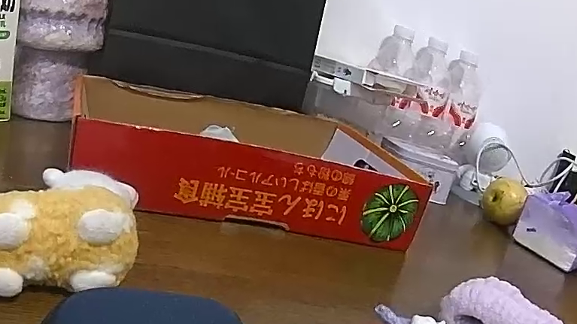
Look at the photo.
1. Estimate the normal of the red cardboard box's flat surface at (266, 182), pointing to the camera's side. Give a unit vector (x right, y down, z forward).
x=0.31, y=0.34, z=-0.89
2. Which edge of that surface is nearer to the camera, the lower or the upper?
The upper edge.
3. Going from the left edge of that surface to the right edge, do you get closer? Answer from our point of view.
Nope.
